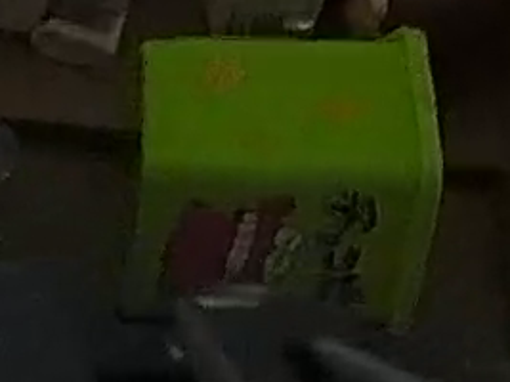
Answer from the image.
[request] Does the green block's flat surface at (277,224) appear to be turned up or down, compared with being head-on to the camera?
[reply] down
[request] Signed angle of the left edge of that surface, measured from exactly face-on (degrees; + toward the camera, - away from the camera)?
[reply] 7
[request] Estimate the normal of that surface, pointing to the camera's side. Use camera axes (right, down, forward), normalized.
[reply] (0.09, 0.52, -0.85)
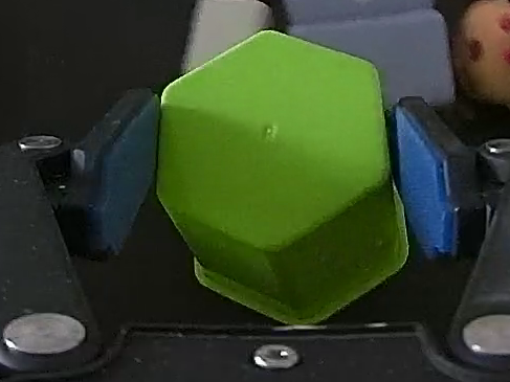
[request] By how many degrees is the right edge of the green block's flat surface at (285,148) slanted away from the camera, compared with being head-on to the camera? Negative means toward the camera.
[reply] -6
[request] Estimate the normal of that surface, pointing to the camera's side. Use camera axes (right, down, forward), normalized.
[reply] (-0.12, -0.46, -0.88)
